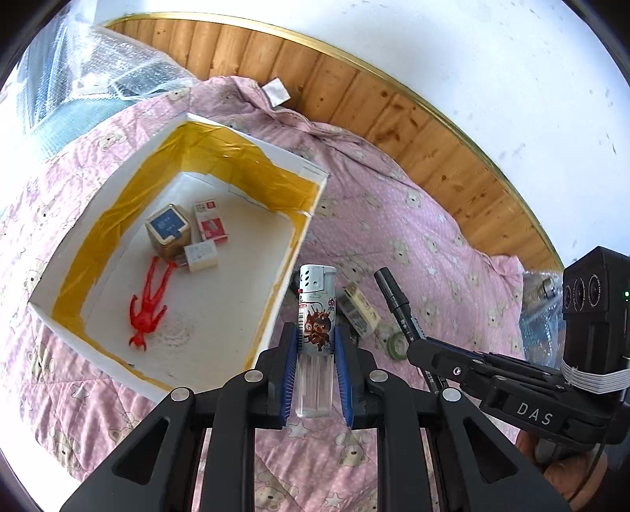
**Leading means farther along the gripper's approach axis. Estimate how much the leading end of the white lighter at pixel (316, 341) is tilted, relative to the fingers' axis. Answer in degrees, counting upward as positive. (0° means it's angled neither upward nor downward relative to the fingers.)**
63

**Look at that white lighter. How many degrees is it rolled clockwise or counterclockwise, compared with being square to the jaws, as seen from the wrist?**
0 deg

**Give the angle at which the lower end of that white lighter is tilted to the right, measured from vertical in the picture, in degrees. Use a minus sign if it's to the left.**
0

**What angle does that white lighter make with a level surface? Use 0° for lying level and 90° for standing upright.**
15 deg

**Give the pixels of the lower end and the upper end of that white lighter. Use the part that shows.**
(316, 417) and (316, 264)

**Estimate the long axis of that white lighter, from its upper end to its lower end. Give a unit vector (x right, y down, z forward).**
[0.00, 0.97, -0.25]

